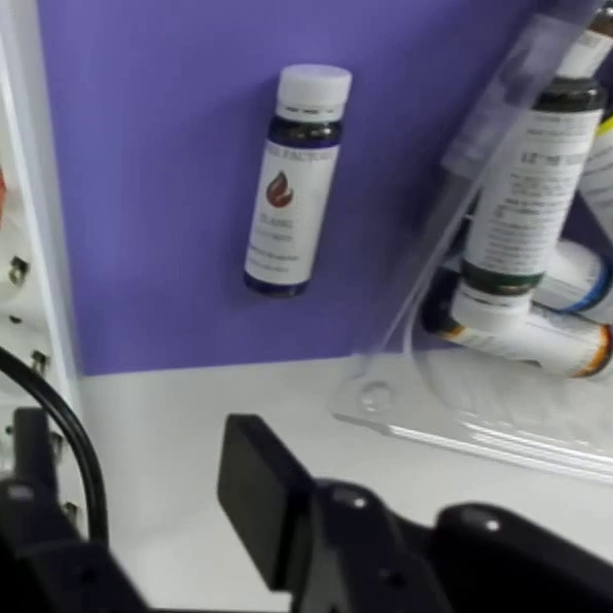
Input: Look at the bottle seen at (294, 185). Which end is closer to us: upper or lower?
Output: the upper end
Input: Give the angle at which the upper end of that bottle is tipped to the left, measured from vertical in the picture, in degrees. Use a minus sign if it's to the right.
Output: -12
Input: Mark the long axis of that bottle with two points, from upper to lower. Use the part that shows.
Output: (320, 65) and (271, 295)
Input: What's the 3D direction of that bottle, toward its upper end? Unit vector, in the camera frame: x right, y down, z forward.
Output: (0.19, -0.88, -0.43)
